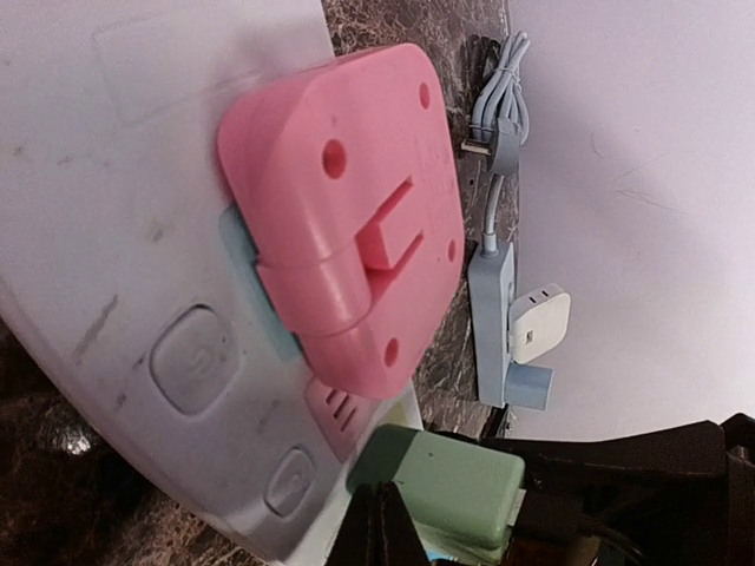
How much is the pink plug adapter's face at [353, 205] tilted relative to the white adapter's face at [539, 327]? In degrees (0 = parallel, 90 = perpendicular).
45°
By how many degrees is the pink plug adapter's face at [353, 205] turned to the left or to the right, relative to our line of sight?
55° right
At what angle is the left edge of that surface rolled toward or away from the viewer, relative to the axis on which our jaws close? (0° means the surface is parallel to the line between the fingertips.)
57° toward
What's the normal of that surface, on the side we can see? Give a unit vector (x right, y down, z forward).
[0.85, 0.12, -0.52]
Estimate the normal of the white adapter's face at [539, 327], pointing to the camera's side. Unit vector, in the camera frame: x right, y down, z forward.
[0.27, 0.53, -0.80]
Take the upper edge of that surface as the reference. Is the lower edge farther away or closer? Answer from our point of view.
Farther away
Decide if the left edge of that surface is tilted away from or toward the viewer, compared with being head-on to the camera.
Toward
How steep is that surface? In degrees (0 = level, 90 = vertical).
47°
